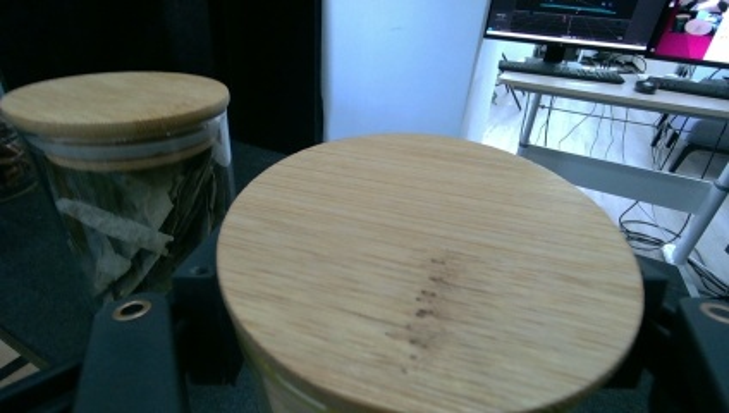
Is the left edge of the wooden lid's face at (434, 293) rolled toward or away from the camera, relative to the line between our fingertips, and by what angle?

Toward the camera by 1 degree

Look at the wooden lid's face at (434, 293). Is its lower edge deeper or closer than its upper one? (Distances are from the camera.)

Closer

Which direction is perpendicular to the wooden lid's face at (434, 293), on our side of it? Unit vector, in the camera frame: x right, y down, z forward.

[0.02, -0.79, -0.61]

